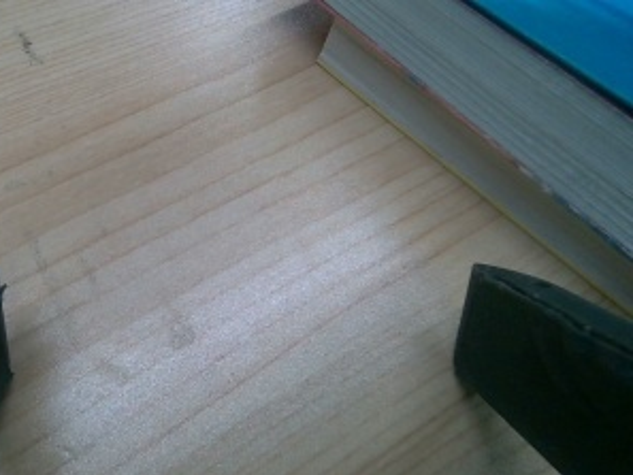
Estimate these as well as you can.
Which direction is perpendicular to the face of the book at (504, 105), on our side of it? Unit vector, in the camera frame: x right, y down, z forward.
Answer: x=-0.71, y=0.44, z=-0.55
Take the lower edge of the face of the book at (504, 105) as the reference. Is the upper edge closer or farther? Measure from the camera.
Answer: closer
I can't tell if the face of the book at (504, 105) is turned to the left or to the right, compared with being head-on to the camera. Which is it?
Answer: to the left
